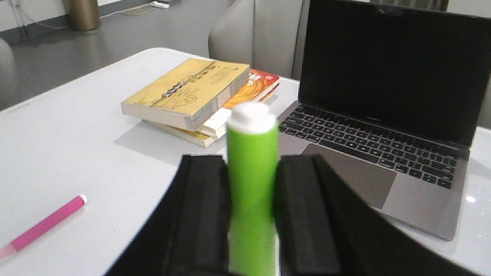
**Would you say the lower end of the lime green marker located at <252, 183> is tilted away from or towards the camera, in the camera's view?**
Away

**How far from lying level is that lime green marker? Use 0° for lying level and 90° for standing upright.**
80 degrees

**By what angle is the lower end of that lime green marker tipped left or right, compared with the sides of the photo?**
0 degrees

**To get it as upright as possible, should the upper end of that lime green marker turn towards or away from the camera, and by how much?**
Turn it towards the camera by 10 degrees

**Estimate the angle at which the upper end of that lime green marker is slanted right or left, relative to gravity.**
Right by 1 degree

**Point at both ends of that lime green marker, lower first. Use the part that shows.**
<251, 275> and <252, 102>

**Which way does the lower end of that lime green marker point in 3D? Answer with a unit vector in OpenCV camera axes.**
[0.00, 0.91, 0.42]

